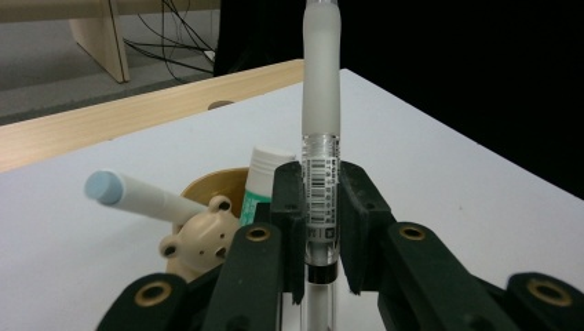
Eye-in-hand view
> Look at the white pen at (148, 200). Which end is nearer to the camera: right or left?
left
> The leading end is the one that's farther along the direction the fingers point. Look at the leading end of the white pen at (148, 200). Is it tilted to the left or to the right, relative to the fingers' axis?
right
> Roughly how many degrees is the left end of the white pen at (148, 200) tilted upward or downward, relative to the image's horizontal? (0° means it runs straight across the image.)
up by 16°
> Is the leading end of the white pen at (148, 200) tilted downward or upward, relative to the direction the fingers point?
down
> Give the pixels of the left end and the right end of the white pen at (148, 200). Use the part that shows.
(86, 182) and (203, 216)
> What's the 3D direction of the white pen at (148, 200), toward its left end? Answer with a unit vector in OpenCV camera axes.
(-0.43, -0.33, -0.84)
